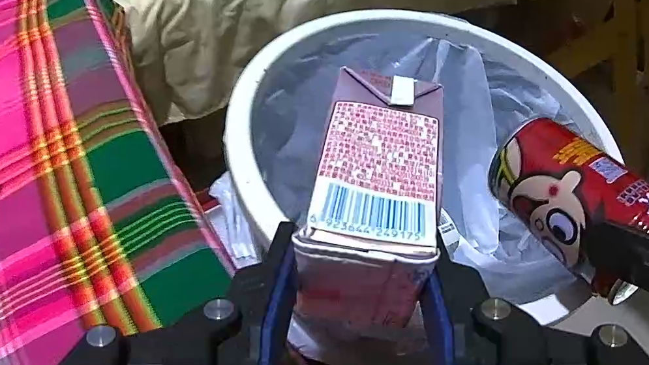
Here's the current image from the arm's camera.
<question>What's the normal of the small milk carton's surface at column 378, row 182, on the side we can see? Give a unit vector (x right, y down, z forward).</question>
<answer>[0.09, -0.59, -0.80]</answer>
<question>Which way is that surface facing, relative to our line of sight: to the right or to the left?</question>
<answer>To the right.</answer>
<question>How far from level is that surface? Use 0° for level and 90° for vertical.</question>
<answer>2°.</answer>
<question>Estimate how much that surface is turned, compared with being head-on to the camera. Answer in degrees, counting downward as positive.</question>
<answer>-37</answer>
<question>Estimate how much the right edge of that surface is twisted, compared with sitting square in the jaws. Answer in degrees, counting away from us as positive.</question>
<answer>8</answer>
